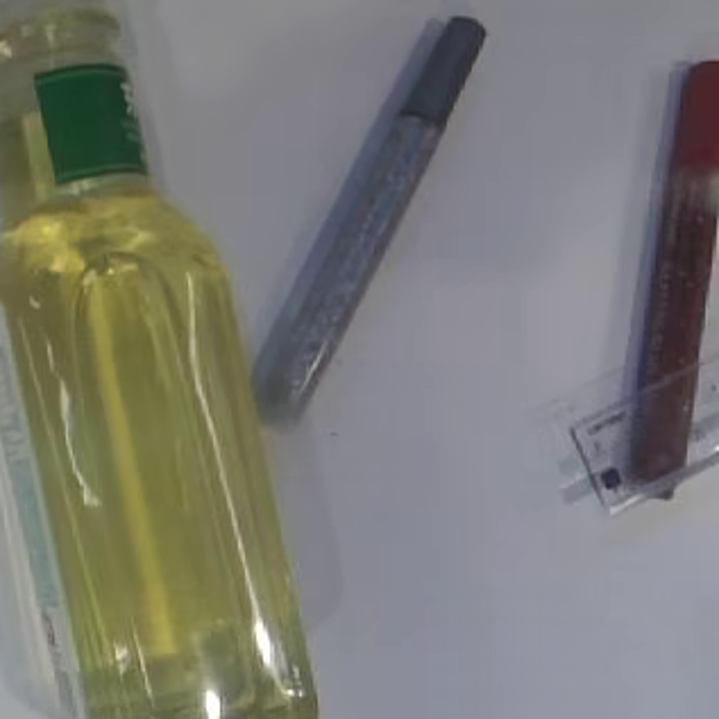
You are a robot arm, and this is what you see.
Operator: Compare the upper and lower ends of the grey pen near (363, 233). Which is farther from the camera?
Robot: The upper end.
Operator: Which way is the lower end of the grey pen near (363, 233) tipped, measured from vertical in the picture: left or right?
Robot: Left.
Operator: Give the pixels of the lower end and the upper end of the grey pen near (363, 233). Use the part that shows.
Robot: (266, 419) and (474, 20)
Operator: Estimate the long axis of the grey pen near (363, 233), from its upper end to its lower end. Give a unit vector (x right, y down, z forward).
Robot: x=-0.42, y=0.87, z=-0.24
